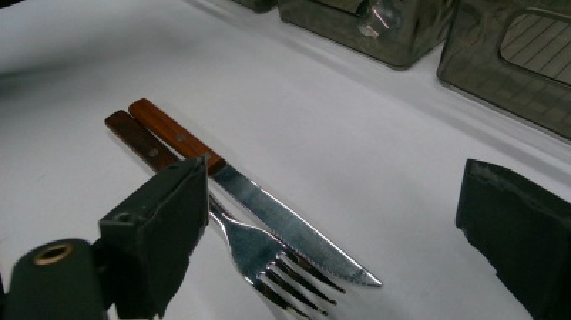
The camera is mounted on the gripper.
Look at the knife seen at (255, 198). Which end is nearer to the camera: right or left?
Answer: the right end
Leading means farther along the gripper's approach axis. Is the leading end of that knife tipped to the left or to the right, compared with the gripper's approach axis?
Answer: to the left
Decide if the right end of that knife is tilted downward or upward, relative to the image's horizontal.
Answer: downward
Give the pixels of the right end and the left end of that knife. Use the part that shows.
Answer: (374, 294) and (134, 101)
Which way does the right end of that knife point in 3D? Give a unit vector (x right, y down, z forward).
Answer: [0.73, 0.50, -0.45]
